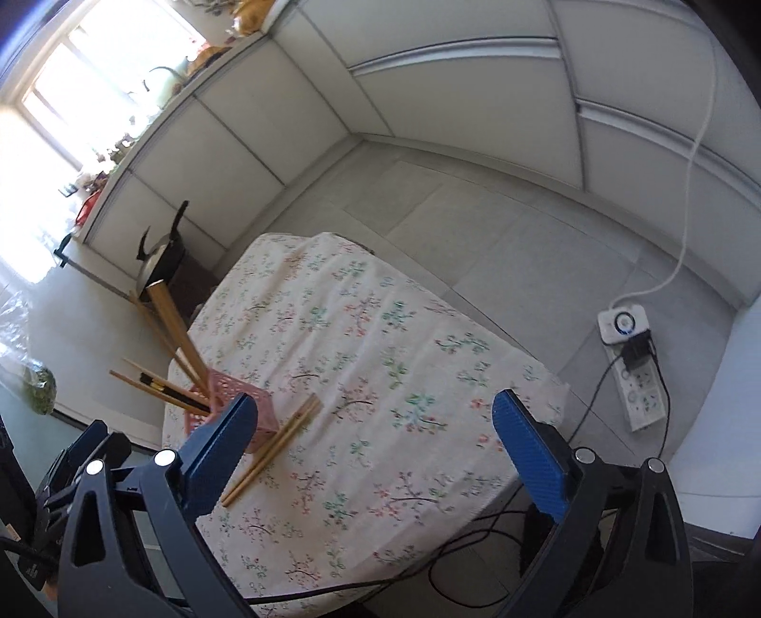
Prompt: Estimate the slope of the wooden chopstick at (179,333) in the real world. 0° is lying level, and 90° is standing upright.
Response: 58 degrees.

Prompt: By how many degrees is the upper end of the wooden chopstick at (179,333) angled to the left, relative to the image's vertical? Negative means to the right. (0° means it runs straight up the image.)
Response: 28

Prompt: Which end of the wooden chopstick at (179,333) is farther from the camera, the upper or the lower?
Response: Lower.

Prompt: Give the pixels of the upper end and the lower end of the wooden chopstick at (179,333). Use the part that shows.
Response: (155,282) and (208,383)

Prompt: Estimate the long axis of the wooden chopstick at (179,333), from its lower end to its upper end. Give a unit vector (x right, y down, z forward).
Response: (-0.12, -0.84, -0.54)

